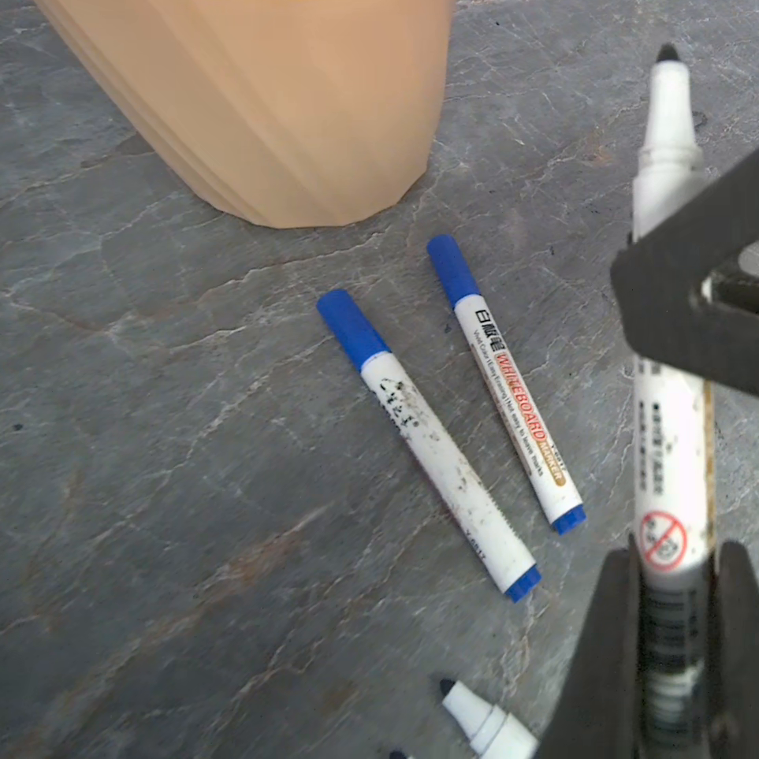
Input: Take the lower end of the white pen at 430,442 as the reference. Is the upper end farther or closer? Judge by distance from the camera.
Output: Farther.
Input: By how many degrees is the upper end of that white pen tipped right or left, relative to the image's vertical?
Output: Left by 34°.
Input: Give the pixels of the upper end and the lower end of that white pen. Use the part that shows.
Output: 329,292 and 530,590
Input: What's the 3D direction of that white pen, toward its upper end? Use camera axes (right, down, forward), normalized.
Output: x=-0.50, y=-0.76, z=0.41
